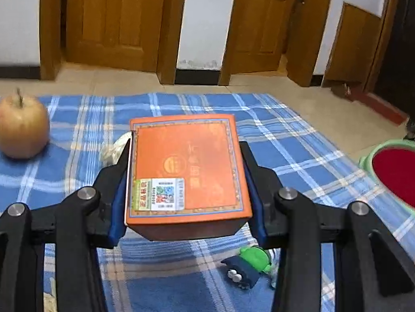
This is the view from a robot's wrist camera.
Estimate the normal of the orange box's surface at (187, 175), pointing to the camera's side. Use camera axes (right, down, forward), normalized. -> (0.03, -0.44, -0.90)
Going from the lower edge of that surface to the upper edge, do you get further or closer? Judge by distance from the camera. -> Further.
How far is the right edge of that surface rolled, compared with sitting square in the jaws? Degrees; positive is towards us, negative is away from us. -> 3
